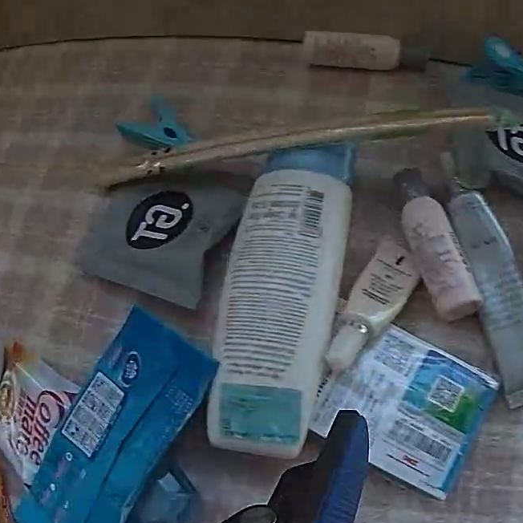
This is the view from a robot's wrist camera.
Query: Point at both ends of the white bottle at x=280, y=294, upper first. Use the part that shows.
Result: x=317, y=136 and x=255, y=454
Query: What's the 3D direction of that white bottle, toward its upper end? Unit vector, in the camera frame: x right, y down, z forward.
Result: [0.21, -0.90, 0.37]
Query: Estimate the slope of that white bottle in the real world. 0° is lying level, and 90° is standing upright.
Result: 0°.
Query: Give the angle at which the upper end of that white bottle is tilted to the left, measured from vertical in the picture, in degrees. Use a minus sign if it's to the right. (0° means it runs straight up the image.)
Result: -11
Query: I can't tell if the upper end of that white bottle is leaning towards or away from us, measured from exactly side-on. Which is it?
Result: Away.
